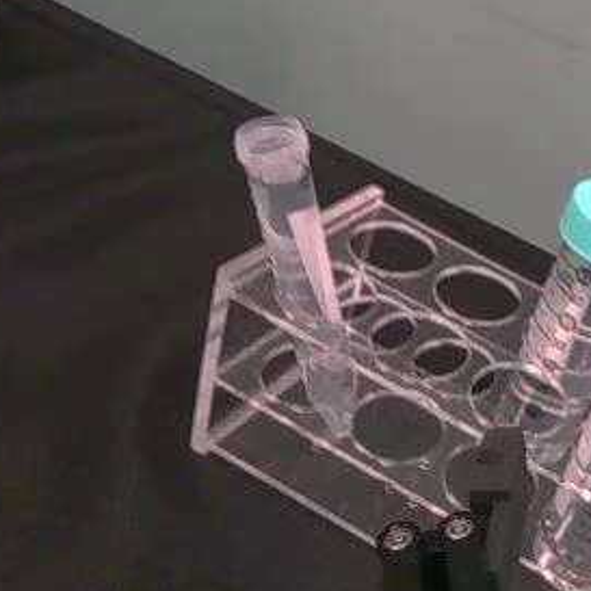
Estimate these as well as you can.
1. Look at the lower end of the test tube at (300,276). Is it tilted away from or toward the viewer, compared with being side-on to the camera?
Away from the viewer.
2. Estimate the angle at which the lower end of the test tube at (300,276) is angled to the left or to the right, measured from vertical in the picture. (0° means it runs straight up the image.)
16 degrees to the right.
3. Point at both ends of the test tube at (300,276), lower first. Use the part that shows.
(345,436) and (256,118)
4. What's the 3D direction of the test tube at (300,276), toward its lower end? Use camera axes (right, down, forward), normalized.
x=0.23, y=0.78, z=0.59
